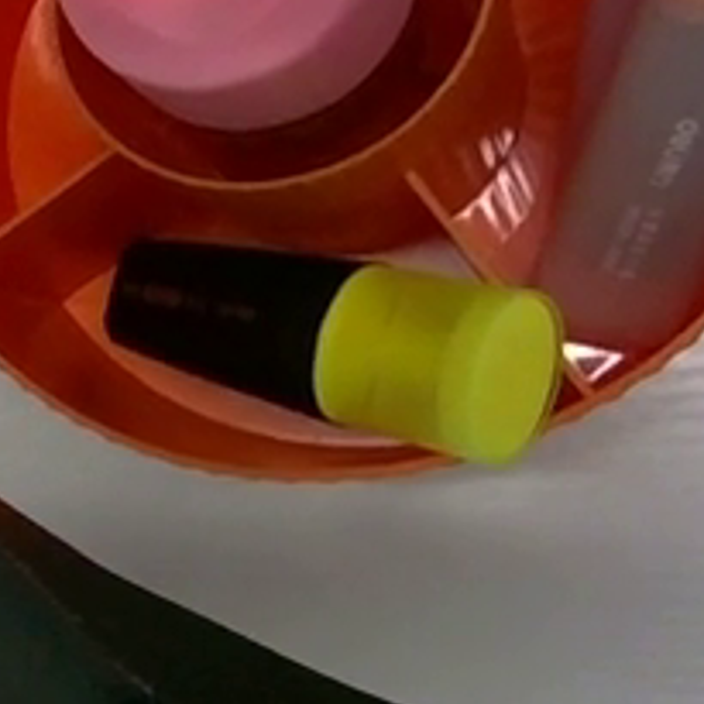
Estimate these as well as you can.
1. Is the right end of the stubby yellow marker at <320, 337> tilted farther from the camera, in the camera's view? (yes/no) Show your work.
Ends: right <554, 400>; left <113, 281>
Axis, left to right (right, down, forward): x=0.67, y=0.20, z=-0.71
Result: No.
